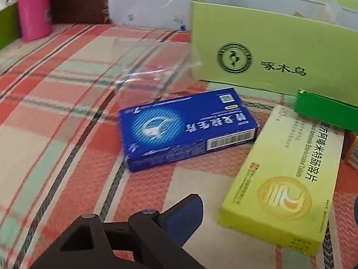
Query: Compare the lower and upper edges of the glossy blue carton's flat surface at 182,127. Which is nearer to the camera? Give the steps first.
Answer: Normal (right, down, forward): x=-0.05, y=-0.69, z=-0.72
Result: the lower edge
